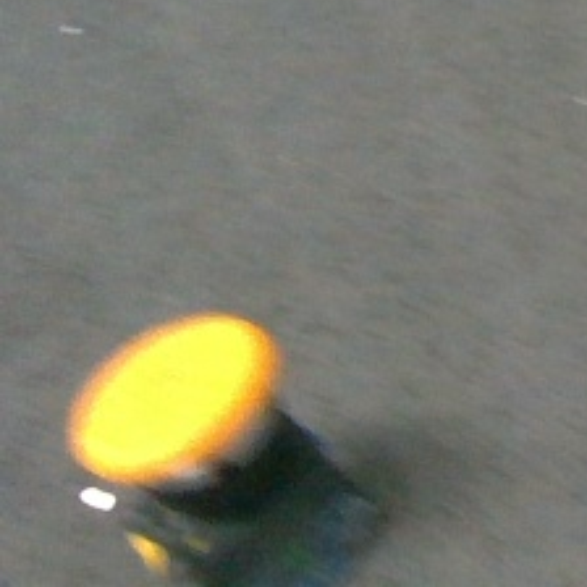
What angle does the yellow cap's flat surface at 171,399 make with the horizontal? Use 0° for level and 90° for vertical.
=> 6 degrees
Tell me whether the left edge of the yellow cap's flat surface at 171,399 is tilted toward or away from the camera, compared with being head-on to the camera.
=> away
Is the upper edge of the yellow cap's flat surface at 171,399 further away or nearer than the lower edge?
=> further away
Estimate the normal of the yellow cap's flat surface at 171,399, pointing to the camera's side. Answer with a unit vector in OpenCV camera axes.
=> x=-0.42, y=-0.66, z=-0.63
